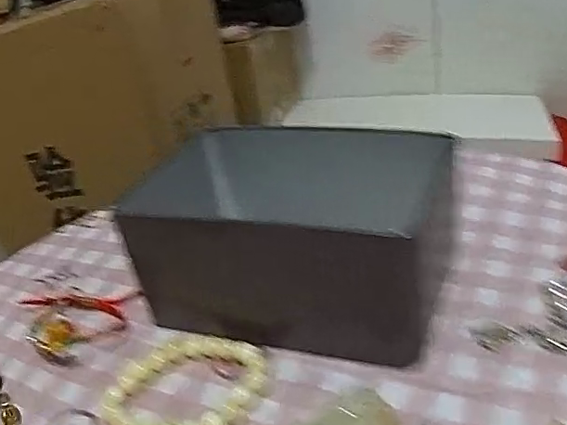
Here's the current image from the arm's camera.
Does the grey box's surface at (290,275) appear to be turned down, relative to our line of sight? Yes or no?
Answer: yes
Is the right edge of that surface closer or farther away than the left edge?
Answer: closer
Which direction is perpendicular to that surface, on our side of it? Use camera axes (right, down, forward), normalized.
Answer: x=-0.41, y=0.50, z=-0.77
